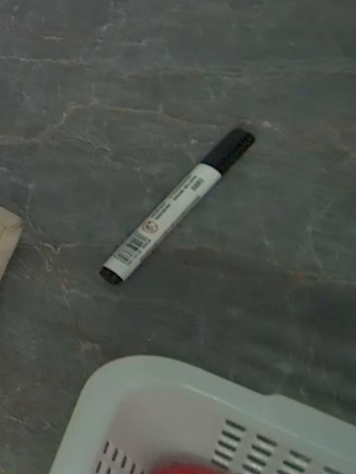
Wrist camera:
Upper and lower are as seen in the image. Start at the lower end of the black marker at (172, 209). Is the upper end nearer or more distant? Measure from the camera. more distant
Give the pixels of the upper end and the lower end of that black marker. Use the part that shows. (246, 130) and (106, 280)
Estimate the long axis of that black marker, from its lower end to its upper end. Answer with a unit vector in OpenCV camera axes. x=0.57, y=-0.75, z=0.32
